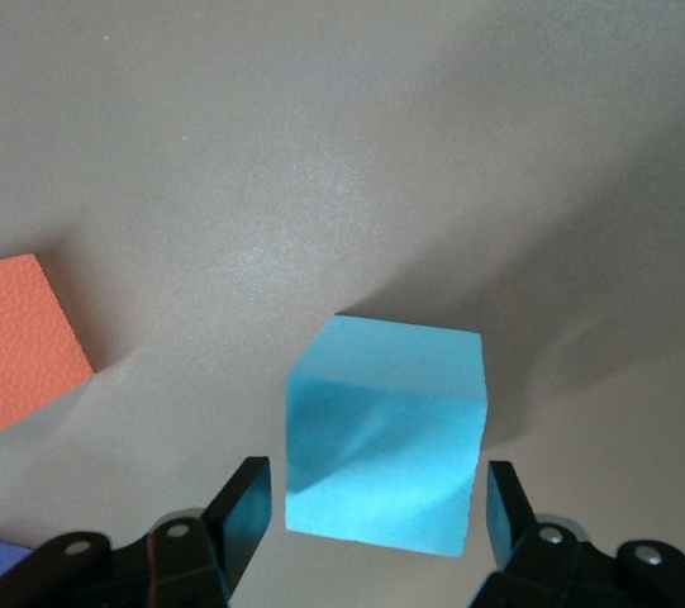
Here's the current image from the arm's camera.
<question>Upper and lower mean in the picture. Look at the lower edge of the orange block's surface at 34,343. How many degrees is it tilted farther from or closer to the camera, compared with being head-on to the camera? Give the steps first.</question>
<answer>Normal (right, down, forward): [0.92, -0.25, -0.30]
Result: closer to the camera by 16 degrees</answer>
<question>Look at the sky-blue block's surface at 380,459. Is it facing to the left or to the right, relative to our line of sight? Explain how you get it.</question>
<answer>Normal (right, down, forward): [-0.22, 0.26, -0.94]
Result: to the left</answer>
